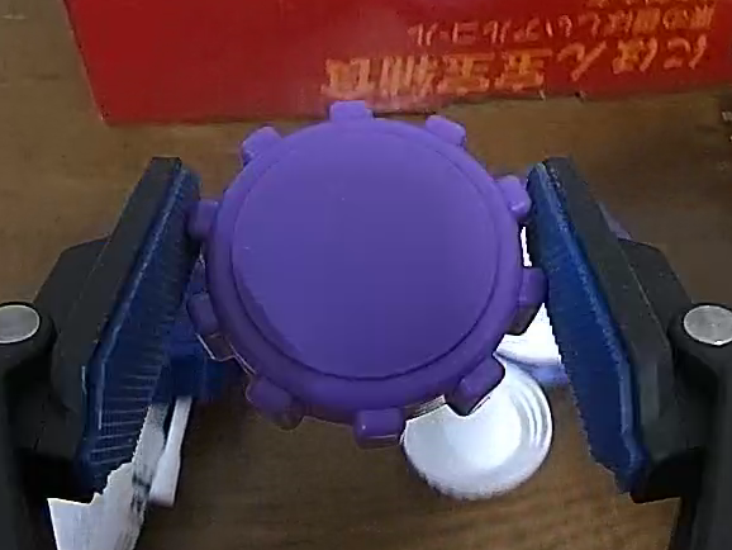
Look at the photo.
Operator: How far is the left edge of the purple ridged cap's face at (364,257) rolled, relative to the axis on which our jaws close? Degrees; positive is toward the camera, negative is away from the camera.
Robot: -2
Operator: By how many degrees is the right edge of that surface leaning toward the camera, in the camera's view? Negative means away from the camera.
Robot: 1
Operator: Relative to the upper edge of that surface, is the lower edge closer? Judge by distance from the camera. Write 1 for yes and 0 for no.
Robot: 1
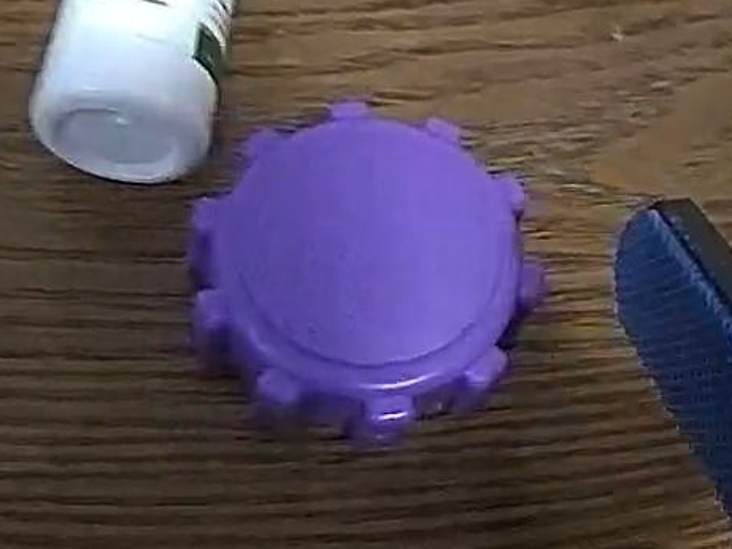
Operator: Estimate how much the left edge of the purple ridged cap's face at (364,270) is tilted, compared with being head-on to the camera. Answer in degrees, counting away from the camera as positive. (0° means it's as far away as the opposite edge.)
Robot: -7
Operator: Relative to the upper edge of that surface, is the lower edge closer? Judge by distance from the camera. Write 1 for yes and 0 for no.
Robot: 1
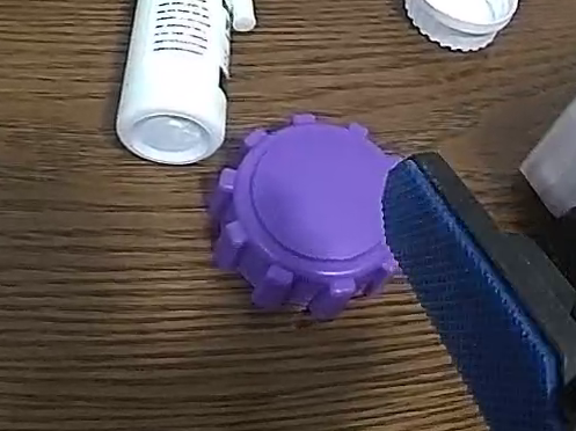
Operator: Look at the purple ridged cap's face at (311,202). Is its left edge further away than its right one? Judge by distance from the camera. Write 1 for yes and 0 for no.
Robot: 0
